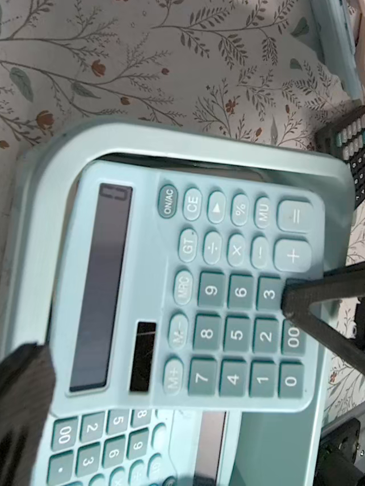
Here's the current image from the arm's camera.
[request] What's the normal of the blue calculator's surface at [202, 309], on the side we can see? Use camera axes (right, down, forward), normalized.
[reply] x=0.20, y=0.20, z=-0.96
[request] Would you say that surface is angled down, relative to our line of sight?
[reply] yes
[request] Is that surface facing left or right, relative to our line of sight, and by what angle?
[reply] 16 degrees right
